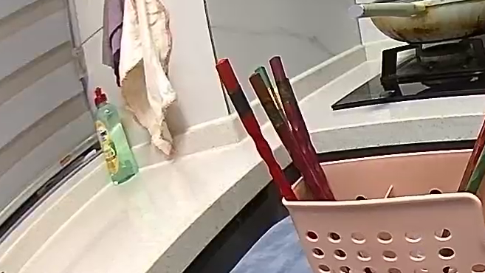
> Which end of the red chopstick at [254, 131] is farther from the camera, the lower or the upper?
The lower end
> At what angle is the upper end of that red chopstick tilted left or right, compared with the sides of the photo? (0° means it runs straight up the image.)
Left by 27 degrees
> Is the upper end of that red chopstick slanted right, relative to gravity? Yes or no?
No
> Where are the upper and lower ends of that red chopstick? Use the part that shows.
[220, 59] and [292, 201]
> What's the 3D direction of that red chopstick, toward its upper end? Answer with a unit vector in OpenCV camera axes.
[-0.50, -0.83, -0.24]
